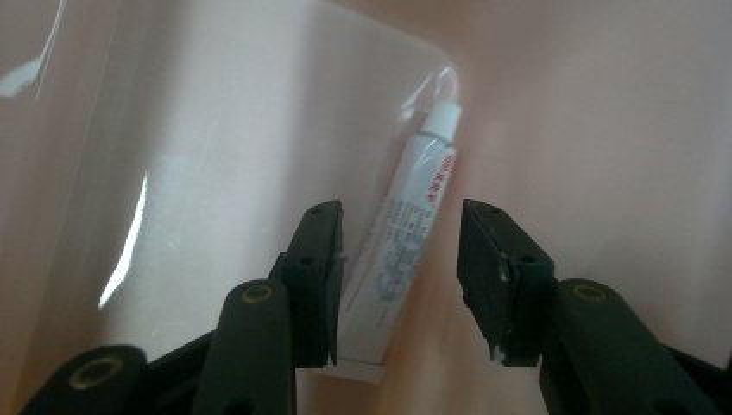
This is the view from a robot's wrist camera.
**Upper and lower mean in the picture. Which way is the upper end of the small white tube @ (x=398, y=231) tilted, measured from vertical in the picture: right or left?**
Right.

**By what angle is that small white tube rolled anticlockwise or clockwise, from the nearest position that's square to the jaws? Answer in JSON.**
{"direction": "clockwise", "degrees": 23}

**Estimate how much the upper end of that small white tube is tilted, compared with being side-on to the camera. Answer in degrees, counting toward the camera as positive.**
-1

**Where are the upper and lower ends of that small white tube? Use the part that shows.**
(x=449, y=102) and (x=346, y=362)

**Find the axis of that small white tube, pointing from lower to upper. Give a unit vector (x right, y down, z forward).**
(0.37, -0.93, 0.03)

